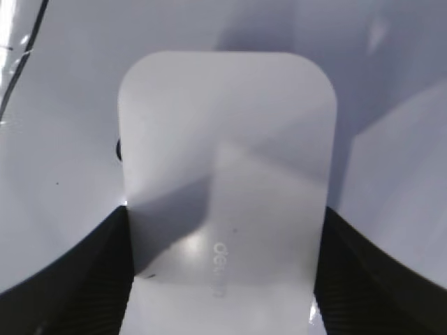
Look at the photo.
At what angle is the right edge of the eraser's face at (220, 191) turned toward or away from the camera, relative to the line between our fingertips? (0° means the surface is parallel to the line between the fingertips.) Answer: 5° toward the camera
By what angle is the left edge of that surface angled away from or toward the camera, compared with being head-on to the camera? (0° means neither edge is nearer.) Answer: 4° away from the camera
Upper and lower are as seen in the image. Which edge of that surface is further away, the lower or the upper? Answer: the lower edge
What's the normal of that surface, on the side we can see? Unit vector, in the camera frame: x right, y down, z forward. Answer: (-0.06, 0.35, -0.93)
